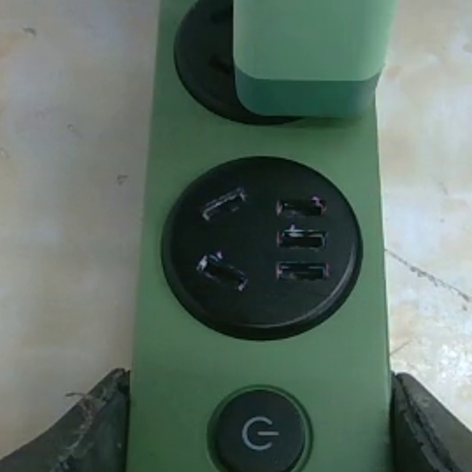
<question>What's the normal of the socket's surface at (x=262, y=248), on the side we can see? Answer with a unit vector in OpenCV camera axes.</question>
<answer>[-0.01, -0.42, -0.91]</answer>
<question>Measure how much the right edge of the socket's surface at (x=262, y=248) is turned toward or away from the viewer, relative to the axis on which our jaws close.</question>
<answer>Away by 1°.</answer>
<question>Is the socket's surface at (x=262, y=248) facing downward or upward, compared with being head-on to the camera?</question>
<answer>Up.</answer>
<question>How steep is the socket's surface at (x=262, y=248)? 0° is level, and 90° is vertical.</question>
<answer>1°.</answer>
